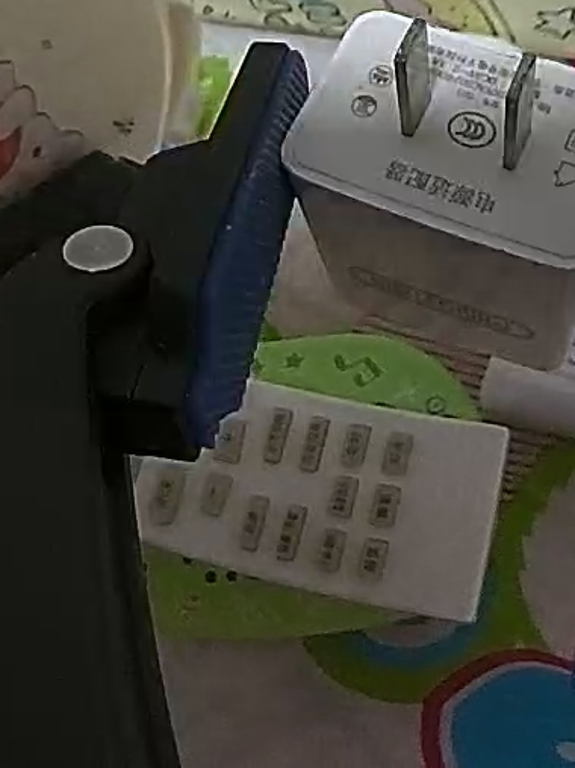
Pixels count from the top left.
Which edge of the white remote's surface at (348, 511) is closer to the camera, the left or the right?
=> right
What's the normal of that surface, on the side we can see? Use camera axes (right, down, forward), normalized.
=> x=-0.20, y=-0.25, z=-0.95
